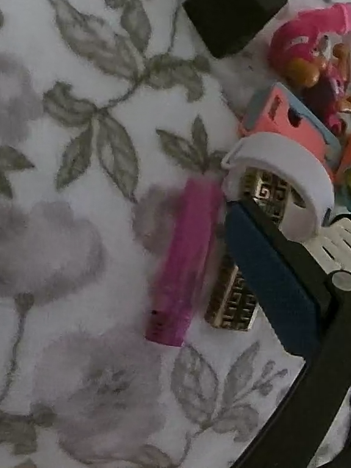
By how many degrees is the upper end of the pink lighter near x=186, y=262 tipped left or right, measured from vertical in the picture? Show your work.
Ends: upper x=207, y=179; lower x=160, y=343
Result: Right by 16 deg
